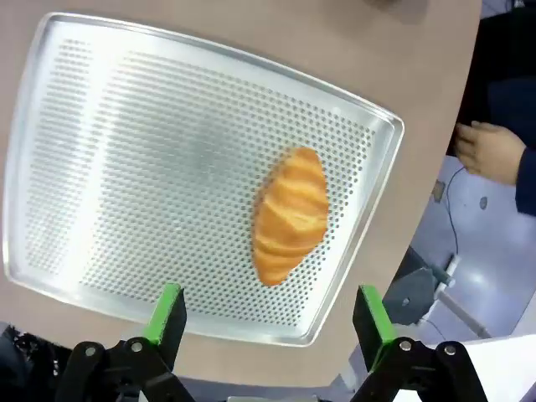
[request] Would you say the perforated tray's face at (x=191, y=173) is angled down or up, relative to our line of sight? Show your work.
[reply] Normal (right, down, forward): [0.18, 0.27, -0.94]
Result: Down
